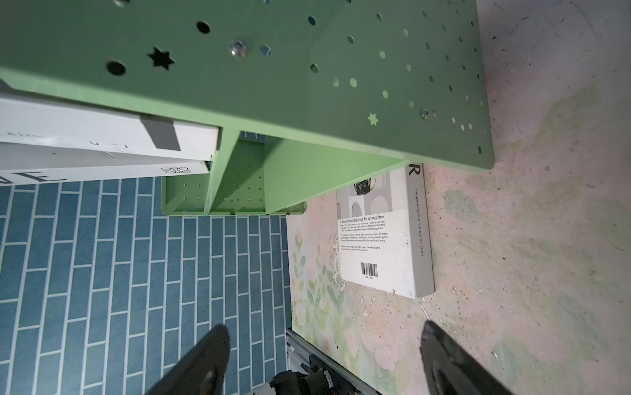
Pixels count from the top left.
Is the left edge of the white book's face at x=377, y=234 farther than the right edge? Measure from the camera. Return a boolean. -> true
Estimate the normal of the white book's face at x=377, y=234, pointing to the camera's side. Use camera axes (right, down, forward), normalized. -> (-0.88, -0.04, -0.48)
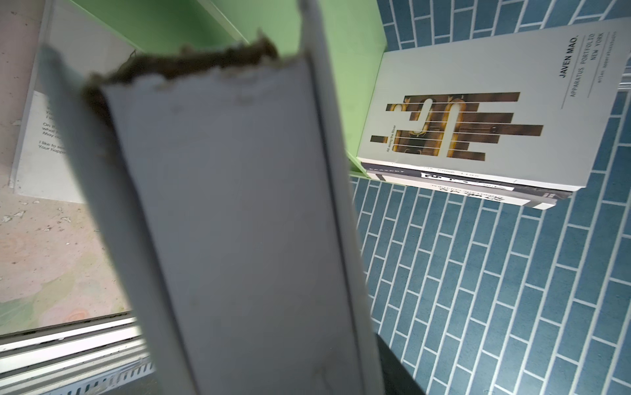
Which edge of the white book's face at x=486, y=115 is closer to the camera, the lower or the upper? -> lower
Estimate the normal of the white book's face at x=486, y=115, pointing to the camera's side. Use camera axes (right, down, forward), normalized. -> (-0.42, -0.10, -0.90)
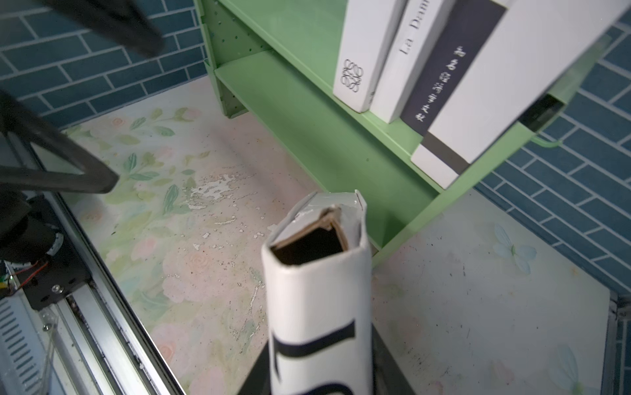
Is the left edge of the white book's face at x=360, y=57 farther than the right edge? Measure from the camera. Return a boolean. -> true
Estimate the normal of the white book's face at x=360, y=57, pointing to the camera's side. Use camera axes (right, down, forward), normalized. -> (-0.66, 0.57, -0.49)
